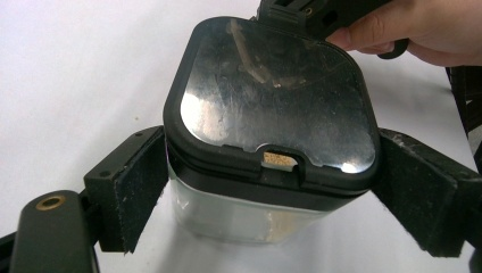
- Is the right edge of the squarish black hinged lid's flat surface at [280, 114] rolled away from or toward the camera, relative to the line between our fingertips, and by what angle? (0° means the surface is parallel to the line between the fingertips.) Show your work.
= Normal (right, down, forward): [0.18, -0.50, -0.85]
Line between the fingertips: [1.00, 0.00, 0.00]
Result: away from the camera by 10 degrees
